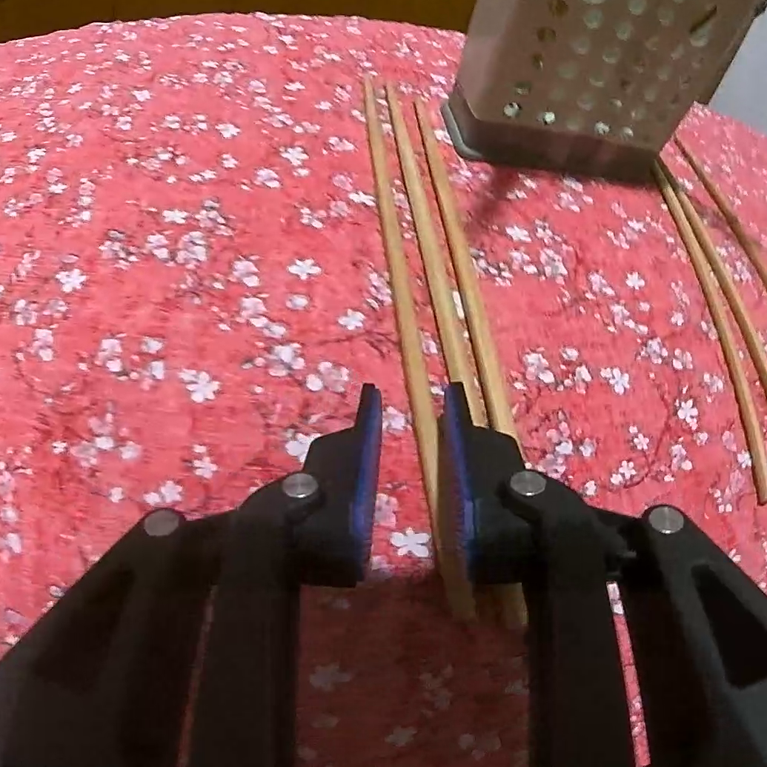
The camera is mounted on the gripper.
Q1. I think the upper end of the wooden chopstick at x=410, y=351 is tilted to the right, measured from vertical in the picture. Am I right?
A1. No.

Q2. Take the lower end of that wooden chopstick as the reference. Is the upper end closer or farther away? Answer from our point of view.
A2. Farther away.

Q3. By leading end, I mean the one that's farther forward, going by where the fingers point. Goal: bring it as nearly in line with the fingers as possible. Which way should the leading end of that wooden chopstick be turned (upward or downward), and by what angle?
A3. Turn it 39° downward.

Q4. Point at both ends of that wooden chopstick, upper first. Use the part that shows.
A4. x=366, y=77 and x=458, y=621

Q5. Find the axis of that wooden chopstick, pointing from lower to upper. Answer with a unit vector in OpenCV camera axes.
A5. x=-0.12, y=-0.91, z=0.40

